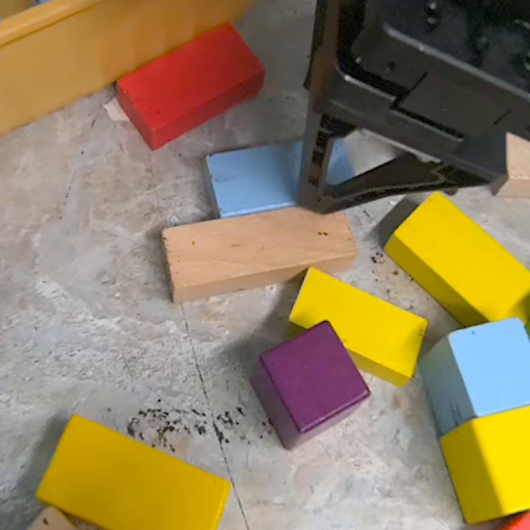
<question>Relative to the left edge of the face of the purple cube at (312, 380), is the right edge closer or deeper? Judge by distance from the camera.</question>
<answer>deeper</answer>
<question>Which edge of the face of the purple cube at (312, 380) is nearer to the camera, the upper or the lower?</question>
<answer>the lower edge</answer>
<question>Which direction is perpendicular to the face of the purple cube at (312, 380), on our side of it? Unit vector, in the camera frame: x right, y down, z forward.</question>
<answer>[0.11, -0.41, -0.91]</answer>
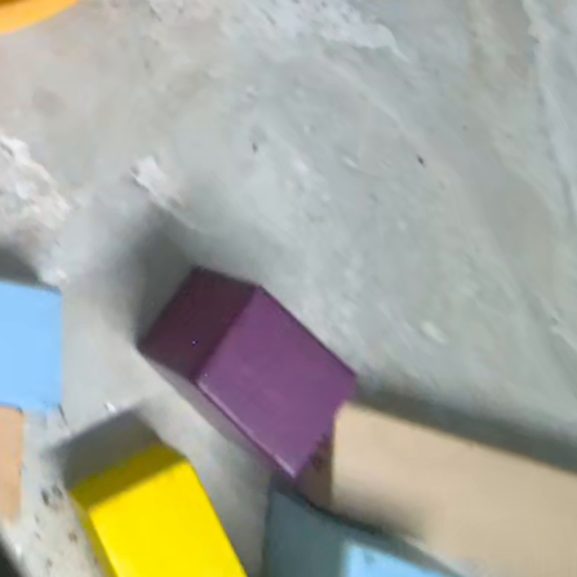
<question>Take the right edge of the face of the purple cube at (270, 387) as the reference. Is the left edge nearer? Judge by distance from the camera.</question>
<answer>yes</answer>
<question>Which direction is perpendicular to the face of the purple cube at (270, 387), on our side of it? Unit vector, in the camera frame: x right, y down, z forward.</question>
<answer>[0.49, 0.10, -0.87]</answer>
